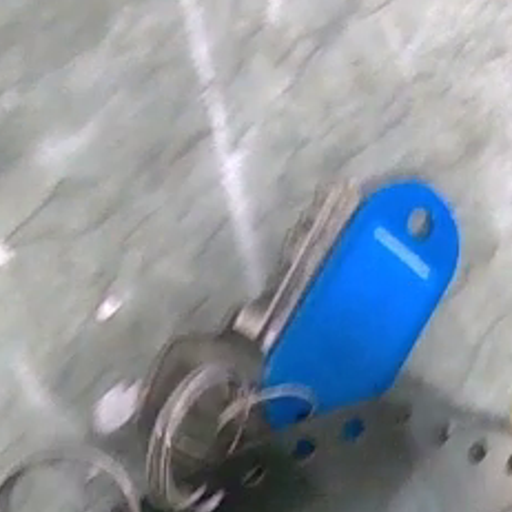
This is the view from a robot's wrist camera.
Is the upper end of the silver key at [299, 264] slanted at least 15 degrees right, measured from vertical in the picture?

yes

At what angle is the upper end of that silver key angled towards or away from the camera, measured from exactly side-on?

9 degrees away

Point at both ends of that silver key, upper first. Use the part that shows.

[348, 178] and [252, 348]

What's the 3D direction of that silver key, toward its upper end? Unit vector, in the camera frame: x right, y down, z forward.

(0.50, -0.86, 0.14)

